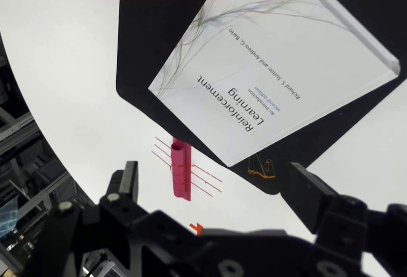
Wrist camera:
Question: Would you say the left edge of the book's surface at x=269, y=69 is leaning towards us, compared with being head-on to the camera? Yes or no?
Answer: no

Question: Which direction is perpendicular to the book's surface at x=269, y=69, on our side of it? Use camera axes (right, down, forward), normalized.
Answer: [-0.46, 0.57, -0.68]

